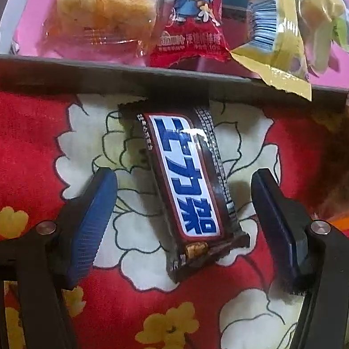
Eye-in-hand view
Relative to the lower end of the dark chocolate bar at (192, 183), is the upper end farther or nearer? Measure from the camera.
nearer
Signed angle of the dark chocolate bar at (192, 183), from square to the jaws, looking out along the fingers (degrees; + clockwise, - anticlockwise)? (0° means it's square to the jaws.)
-16
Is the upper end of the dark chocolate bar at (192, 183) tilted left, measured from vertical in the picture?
yes
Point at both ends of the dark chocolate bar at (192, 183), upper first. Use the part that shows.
(169, 93) and (216, 272)
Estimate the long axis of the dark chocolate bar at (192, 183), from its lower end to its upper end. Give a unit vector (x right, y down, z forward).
(-0.25, -0.96, -0.12)
